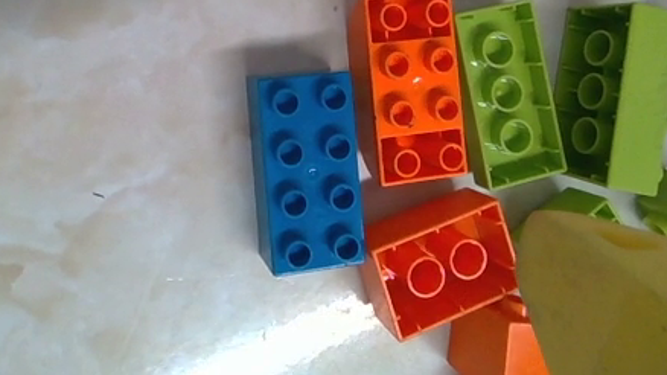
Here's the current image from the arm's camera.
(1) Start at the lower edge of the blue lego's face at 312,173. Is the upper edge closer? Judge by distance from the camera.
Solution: yes
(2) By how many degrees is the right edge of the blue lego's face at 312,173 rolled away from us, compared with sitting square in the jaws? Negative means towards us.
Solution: 9
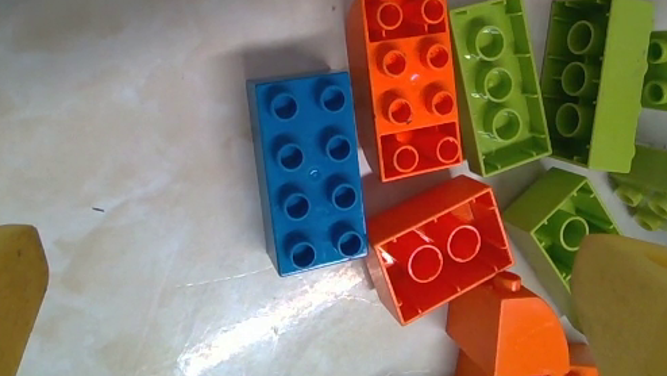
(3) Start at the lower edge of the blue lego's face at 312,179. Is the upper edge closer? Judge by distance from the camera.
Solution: yes
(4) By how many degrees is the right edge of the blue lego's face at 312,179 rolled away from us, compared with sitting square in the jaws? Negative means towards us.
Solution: 16
